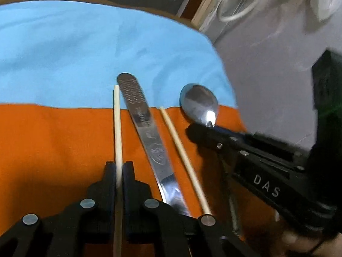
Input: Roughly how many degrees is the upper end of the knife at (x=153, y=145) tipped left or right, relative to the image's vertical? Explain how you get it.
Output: Ends: upper (x=123, y=72); lower (x=179, y=218)
Result: 21 degrees left
